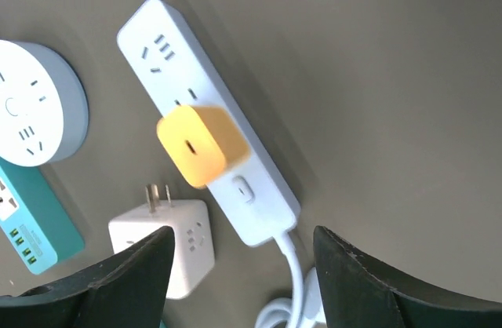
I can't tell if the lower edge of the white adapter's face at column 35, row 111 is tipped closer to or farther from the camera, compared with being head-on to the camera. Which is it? Farther from the camera.
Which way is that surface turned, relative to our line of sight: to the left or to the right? To the left.
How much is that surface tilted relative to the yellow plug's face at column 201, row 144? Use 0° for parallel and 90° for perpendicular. 4°.
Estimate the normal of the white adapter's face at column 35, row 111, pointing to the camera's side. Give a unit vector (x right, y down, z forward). x=-0.24, y=0.22, z=-0.95
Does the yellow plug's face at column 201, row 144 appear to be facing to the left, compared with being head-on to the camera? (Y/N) Y
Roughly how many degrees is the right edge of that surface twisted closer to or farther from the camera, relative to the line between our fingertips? 18° closer to the camera.
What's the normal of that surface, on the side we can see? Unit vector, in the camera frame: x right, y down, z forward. x=-0.29, y=0.17, z=-0.94
